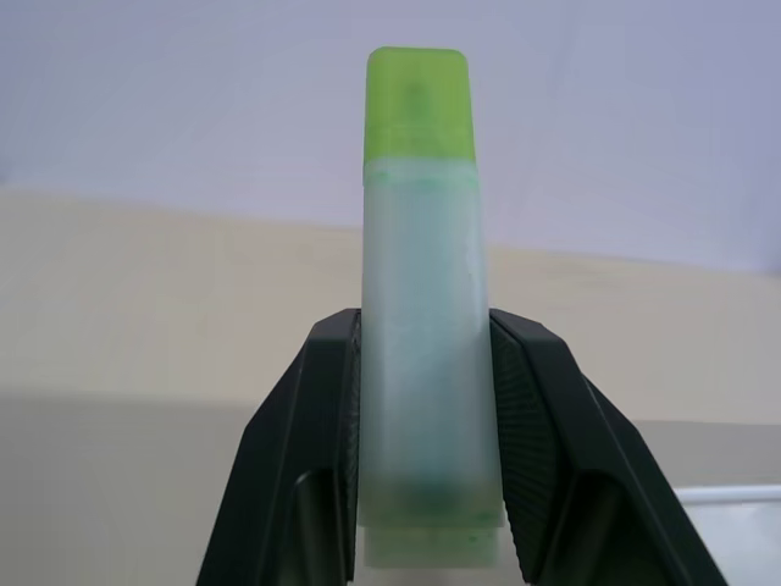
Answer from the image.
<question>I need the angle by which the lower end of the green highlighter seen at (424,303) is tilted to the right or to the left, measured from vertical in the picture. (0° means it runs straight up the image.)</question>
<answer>Right by 2 degrees</answer>
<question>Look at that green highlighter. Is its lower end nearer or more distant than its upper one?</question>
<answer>Nearer</answer>
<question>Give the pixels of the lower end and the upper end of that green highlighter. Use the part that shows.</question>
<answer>(435,567) and (413,45)</answer>
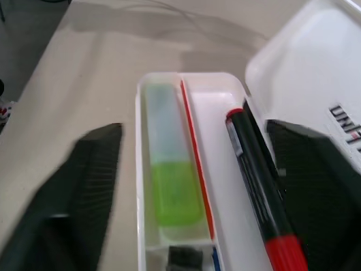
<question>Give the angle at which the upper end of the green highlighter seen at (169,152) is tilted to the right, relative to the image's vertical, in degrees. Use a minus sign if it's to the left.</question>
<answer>-7</answer>
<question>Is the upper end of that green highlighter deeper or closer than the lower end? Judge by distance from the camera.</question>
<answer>Deeper</answer>
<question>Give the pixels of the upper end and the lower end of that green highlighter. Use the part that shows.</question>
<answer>(160,82) and (179,226)</answer>
